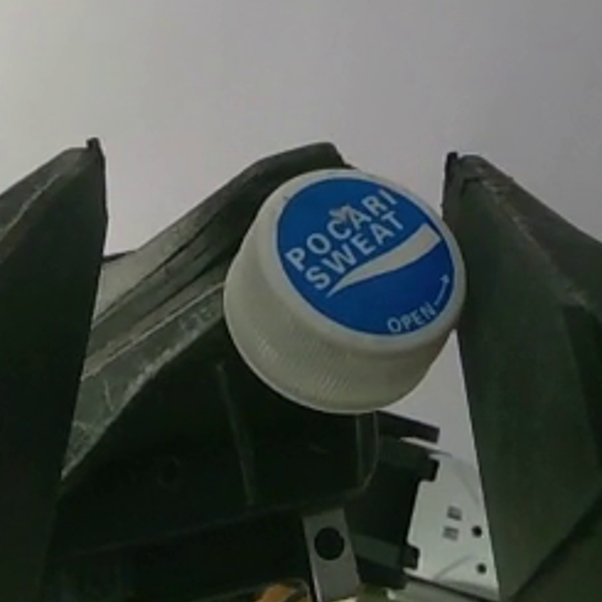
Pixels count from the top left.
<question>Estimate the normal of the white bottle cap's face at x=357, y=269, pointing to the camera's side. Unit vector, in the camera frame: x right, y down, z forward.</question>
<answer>[0.15, -0.59, -0.80]</answer>
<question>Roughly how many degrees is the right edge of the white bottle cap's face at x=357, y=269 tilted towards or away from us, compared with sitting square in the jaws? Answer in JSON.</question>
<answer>{"direction": "away", "degrees": 7}</answer>
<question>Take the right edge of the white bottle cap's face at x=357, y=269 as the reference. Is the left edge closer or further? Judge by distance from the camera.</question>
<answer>closer</answer>
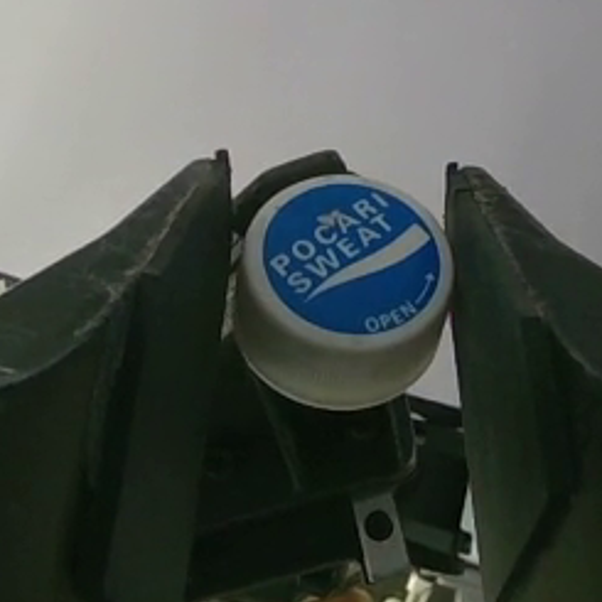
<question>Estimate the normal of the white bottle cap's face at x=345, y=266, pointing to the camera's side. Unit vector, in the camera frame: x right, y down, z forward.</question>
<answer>[-0.07, -0.45, -0.89]</answer>
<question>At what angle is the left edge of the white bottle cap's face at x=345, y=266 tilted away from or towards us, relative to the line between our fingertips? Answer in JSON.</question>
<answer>{"direction": "away", "degrees": 2}</answer>
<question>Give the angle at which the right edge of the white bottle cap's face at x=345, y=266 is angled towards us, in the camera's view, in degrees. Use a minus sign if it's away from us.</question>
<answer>2</answer>
